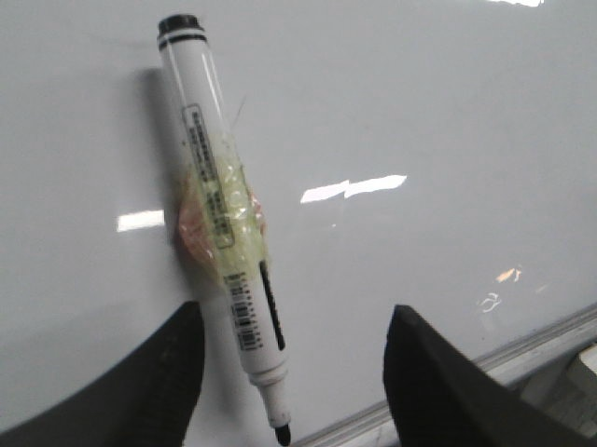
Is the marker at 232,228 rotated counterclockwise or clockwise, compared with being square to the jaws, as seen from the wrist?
counterclockwise
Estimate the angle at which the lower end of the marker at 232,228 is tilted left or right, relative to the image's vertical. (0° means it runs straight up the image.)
right by 14°
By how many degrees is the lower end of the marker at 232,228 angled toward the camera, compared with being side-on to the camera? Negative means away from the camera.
-4
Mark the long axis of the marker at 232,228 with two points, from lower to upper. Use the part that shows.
286,445 and 176,15
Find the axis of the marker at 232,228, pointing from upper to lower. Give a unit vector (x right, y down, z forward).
x=0.24, y=0.97, z=0.08
